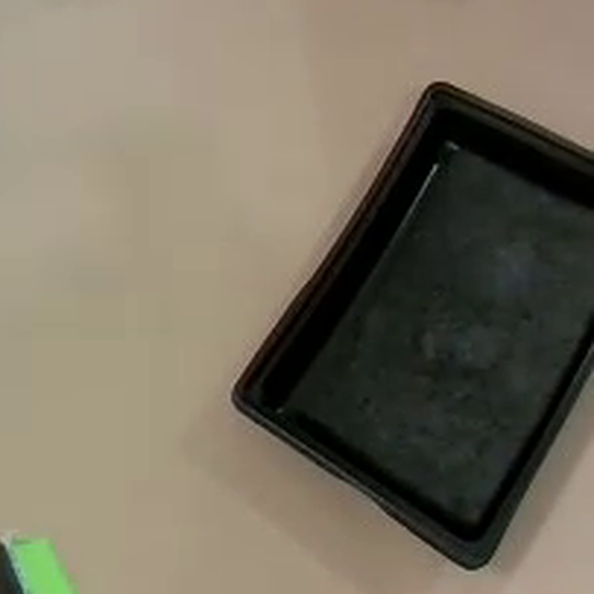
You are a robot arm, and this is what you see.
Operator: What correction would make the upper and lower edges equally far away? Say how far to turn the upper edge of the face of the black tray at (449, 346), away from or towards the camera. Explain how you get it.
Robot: Normal (right, down, forward): (-0.12, -0.48, -0.87)
Result: Turn it towards the camera by 26°.
